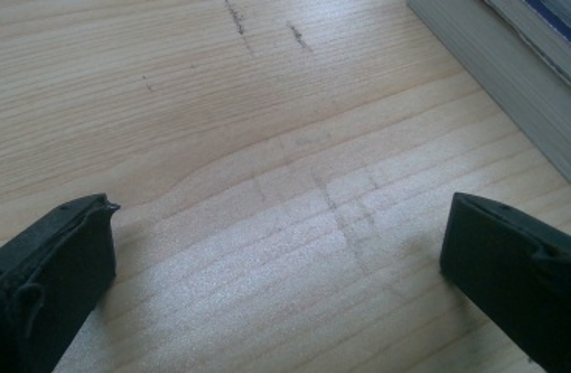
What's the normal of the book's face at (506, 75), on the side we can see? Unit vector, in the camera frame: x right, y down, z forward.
x=-0.91, y=0.33, z=-0.27
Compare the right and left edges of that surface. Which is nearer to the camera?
The right edge
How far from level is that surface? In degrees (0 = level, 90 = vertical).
90°
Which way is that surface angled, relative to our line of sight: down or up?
Down
